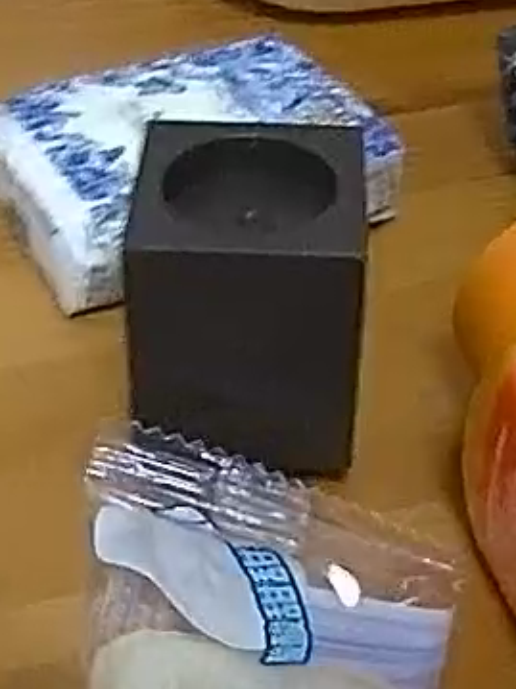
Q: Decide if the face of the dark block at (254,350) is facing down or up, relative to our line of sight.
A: Down
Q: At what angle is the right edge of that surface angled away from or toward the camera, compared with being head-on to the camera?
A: 2° away
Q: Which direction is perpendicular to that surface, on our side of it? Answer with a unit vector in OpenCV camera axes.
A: (0.03, 0.59, -0.81)
